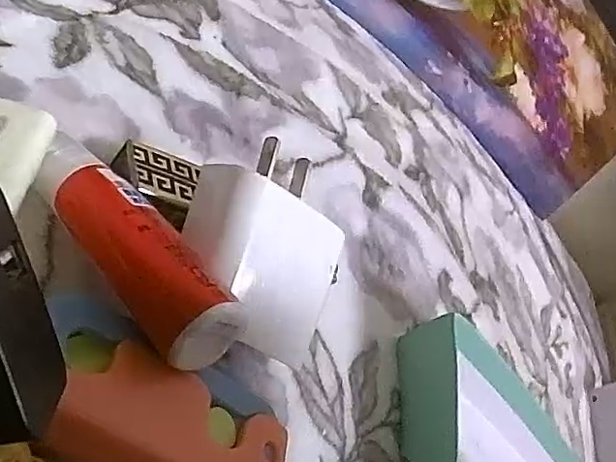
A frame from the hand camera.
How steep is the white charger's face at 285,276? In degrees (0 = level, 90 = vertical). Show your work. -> Normal (right, down, forward): [0.63, 0.09, -0.77]
Up: [0.69, -0.49, -0.54]
Result: 36 degrees.
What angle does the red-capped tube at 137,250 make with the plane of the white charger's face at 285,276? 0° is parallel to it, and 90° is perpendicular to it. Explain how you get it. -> Ends: upper 46,147; lower 217,360
Axis, lower to upper (right, down, forward): [-0.63, -0.67, 0.40]
Other normal: [0.63, 0.09, -0.77]
Result: 50 degrees.
